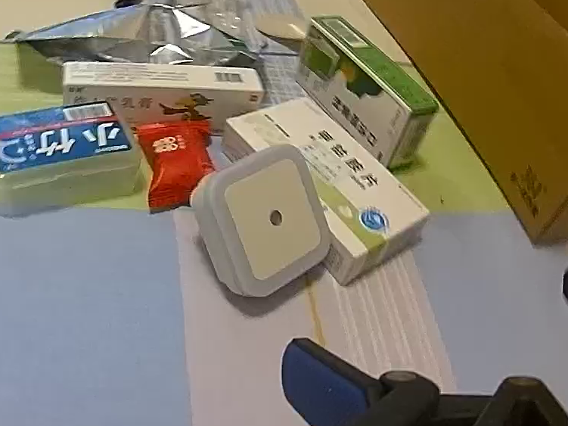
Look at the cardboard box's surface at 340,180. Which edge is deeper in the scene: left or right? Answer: right
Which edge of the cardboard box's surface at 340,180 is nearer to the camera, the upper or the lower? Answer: lower
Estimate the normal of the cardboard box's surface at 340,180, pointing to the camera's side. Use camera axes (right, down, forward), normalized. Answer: (0.26, -0.66, -0.70)
